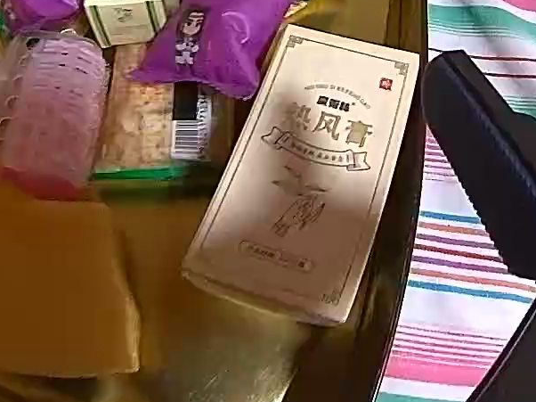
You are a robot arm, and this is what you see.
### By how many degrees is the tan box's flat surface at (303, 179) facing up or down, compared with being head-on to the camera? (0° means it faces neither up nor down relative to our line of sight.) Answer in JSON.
{"direction": "up", "degrees": 18}

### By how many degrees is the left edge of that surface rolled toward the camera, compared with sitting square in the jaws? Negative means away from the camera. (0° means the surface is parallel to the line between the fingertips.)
-6

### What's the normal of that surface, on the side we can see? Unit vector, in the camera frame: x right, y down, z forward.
(0.01, -0.26, -0.96)

